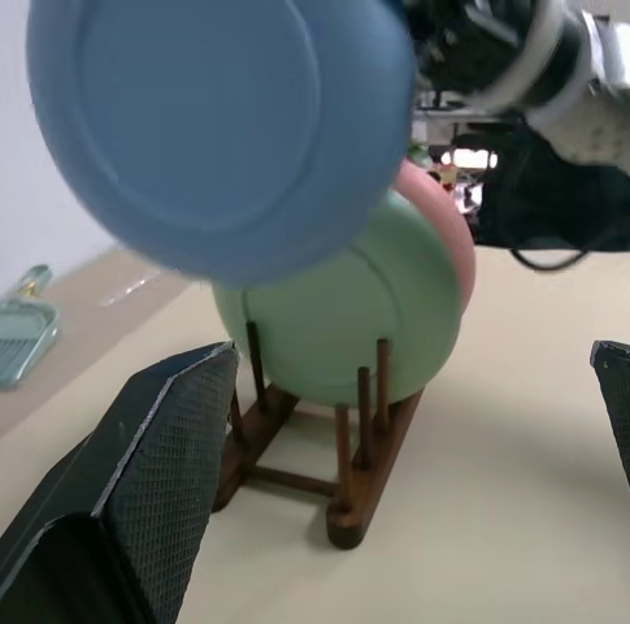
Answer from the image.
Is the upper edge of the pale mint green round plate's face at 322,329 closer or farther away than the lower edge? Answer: Closer
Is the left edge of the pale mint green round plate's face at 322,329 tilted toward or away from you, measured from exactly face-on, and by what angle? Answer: 25° away from me
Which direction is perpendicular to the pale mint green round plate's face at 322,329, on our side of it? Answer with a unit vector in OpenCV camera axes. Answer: x=-0.39, y=0.45, z=-0.81
